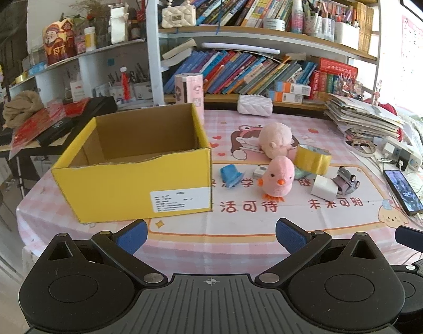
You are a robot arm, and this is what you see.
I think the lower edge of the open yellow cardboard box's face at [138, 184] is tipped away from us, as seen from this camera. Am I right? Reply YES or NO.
YES
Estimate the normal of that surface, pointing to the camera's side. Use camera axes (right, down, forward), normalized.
[0.19, 0.57, -0.80]
